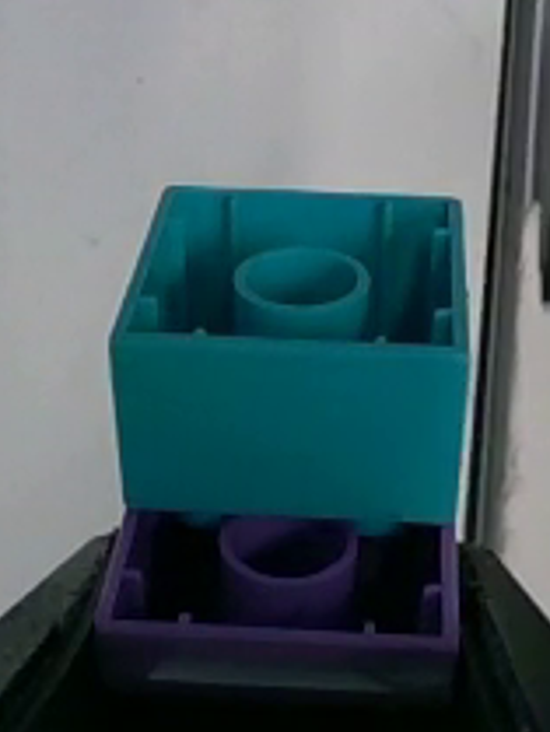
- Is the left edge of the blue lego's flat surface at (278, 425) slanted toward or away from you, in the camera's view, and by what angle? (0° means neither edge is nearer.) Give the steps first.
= Normal (right, down, forward): [-0.09, 0.52, -0.85]
Result: Away from me by 6 deg
